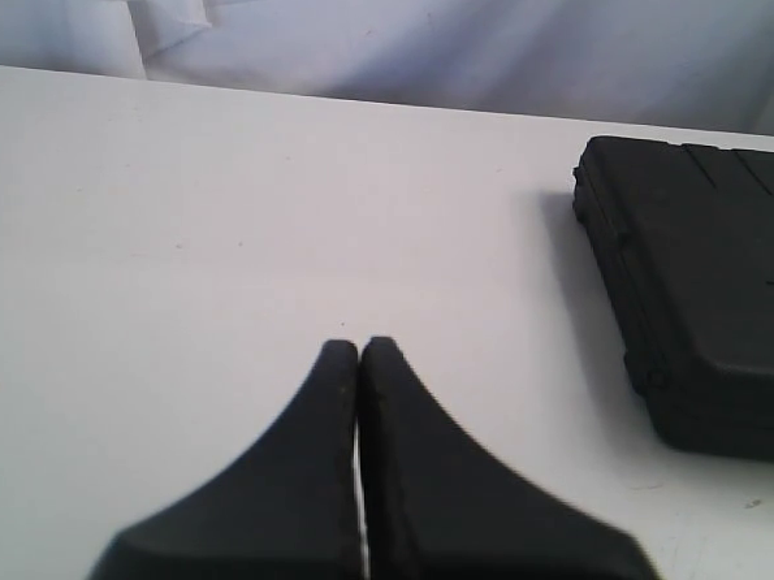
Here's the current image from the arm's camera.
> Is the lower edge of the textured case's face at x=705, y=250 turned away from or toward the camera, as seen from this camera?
toward
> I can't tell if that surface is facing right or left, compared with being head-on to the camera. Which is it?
right
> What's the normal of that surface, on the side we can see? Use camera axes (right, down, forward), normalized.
x=0.08, y=-0.78, z=-0.62
